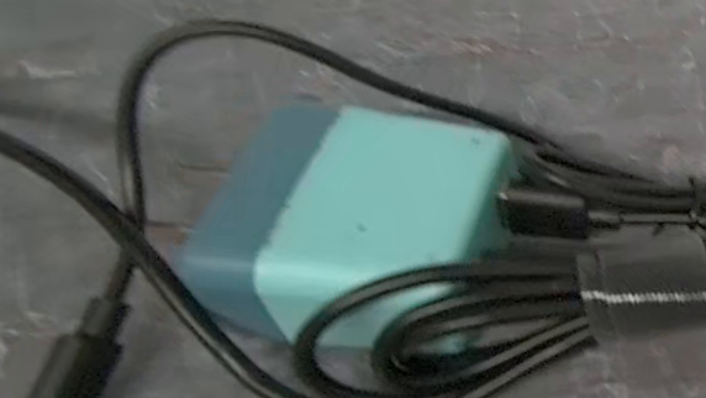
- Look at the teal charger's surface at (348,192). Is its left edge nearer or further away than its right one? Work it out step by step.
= Normal (right, down, forward): [-0.23, -0.63, -0.74]
Result: further away
